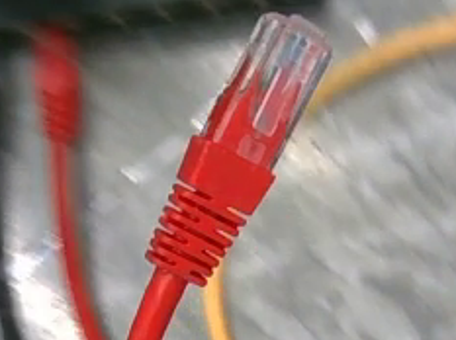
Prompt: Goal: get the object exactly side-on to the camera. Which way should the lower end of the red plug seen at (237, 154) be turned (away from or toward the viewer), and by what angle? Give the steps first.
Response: Ends: lower (172, 275); upper (309, 22)
Axis, upper to lower (right, down, forward): x=-0.48, y=0.88, z=-0.01
Result: turn it away from the viewer by 2°

